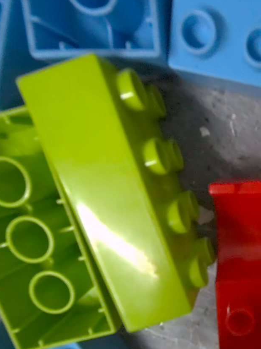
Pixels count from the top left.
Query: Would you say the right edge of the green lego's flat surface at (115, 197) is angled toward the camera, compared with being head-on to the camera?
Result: yes
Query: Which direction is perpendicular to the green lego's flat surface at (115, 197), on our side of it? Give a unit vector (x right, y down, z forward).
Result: x=-0.37, y=0.08, z=-0.93
